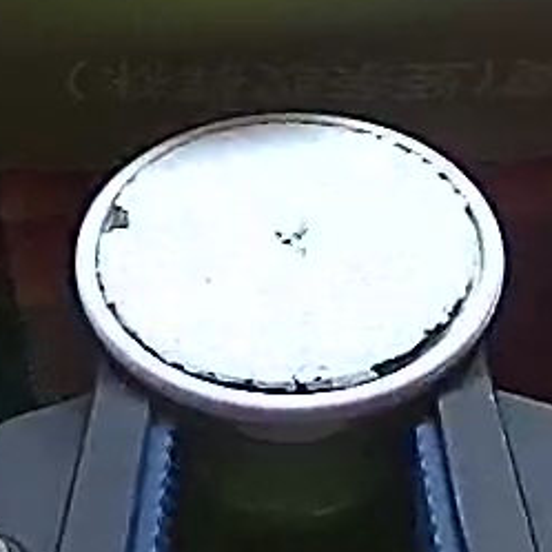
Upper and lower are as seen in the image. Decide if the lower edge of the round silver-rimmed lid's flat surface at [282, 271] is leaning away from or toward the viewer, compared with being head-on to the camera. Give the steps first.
Normal (right, down, forward): [0.00, -0.61, -0.79]
Result: toward
